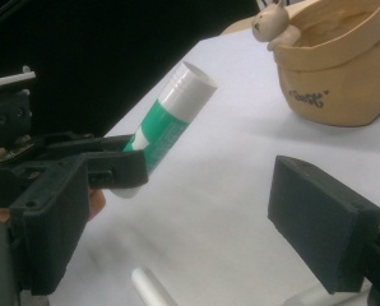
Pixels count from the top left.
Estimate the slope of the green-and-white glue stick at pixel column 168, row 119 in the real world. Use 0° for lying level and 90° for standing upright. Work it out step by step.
Ends: lower column 136, row 165; upper column 202, row 71
Axis, upper to lower (right, down, forward): x=-0.59, y=0.75, z=0.30
Up: x=-0.50, y=-0.68, z=-0.53
Result: 22 degrees.
